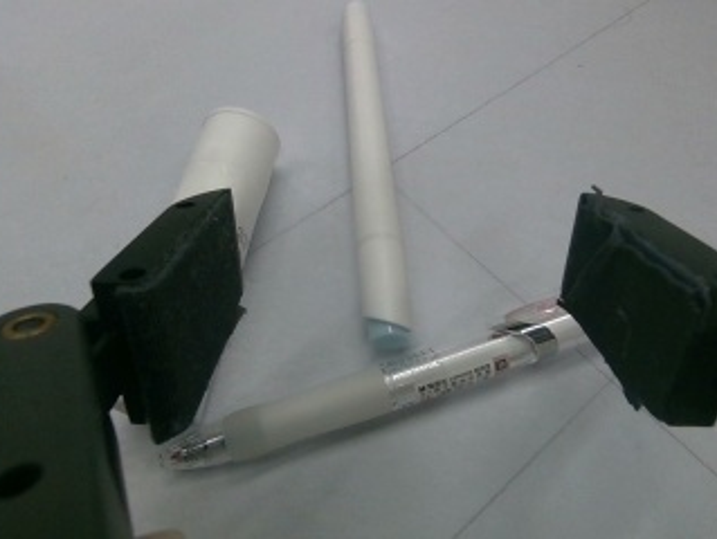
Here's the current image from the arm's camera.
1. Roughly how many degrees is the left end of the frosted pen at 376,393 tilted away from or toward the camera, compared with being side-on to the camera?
3° toward.
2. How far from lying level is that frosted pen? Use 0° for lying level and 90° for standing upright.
2°.
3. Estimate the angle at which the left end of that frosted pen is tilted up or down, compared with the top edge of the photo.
18° down.
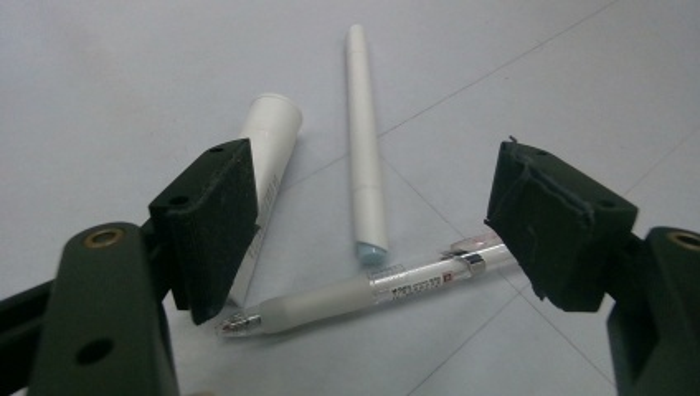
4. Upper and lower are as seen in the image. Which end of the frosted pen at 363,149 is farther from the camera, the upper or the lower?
Upper.
